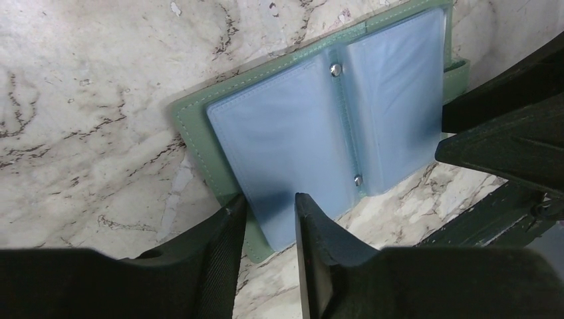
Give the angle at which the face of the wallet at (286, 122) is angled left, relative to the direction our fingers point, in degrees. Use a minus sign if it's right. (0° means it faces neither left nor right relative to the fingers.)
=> -23
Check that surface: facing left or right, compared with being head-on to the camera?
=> Right
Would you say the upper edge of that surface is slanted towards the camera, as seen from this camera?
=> Yes
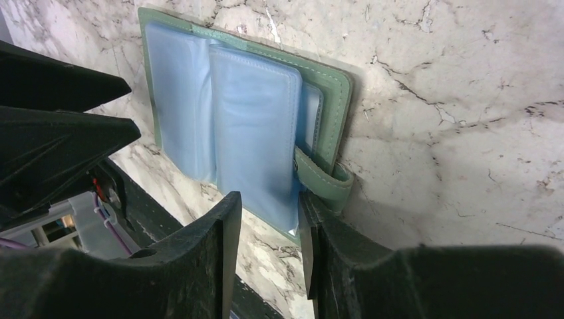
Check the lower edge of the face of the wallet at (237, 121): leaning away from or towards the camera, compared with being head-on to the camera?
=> Away from the camera
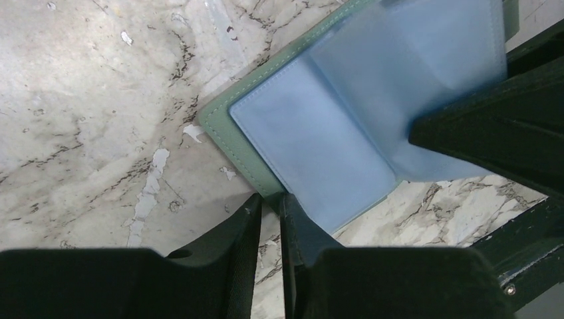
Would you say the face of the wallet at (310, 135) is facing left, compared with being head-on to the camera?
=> No
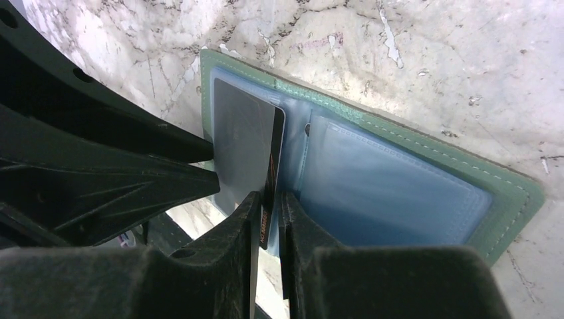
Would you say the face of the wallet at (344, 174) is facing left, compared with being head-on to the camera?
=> Yes
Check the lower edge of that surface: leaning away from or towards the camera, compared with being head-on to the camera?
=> Away from the camera
